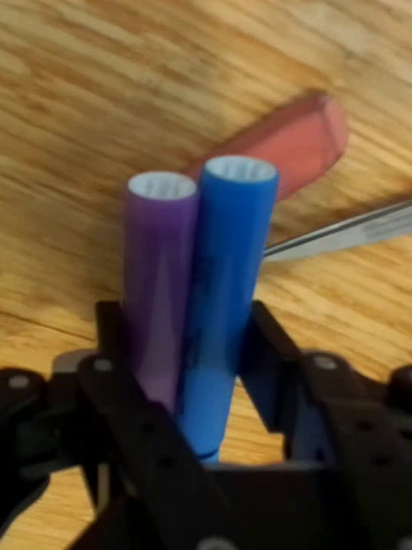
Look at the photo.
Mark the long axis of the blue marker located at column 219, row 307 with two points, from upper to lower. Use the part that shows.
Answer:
column 244, row 156 and column 194, row 458
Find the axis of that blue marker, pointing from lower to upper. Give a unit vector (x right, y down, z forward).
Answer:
[0.12, -0.86, -0.49]
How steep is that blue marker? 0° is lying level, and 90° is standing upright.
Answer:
5°
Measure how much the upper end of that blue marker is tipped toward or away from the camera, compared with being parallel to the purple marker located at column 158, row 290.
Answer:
away by 2°
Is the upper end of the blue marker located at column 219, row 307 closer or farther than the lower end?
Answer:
closer
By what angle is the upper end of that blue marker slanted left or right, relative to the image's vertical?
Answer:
right by 9°
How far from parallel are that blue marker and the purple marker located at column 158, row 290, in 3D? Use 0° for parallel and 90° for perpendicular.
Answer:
3°
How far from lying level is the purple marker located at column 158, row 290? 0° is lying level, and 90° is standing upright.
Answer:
5°
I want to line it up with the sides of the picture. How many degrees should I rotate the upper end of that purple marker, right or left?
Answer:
turn it left by 2°
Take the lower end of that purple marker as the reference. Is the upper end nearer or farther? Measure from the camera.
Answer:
nearer
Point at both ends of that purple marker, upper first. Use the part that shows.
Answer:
column 162, row 171 and column 153, row 411
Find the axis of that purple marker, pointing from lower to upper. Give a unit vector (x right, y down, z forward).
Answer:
[0.07, -0.85, -0.52]
